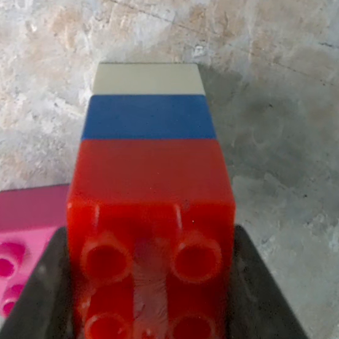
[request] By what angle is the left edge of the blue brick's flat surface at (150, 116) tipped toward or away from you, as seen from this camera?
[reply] toward by 2 deg
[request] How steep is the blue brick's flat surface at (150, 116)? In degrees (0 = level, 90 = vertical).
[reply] 89 deg
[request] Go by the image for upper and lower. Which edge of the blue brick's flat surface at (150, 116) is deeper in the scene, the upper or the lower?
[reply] upper
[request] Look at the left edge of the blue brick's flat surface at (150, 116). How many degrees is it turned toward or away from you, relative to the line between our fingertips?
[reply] 0 deg
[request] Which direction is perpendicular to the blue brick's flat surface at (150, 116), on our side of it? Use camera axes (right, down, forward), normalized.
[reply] (0.03, -0.80, -0.60)
